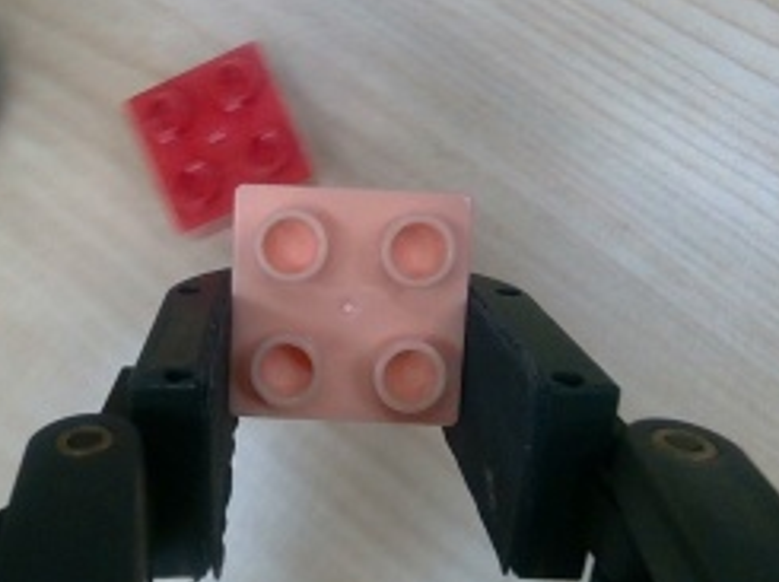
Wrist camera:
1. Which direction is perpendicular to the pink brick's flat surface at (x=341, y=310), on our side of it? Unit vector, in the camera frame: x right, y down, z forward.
[0.11, 0.10, -0.99]
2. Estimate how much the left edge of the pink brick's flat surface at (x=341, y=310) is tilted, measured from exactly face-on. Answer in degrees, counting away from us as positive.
-3
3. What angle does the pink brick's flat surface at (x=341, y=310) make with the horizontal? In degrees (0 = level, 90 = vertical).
6°.
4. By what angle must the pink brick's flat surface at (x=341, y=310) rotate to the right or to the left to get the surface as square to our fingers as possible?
Turn it 4° right.
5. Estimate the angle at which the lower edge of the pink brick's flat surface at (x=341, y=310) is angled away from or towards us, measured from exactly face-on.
7° away.
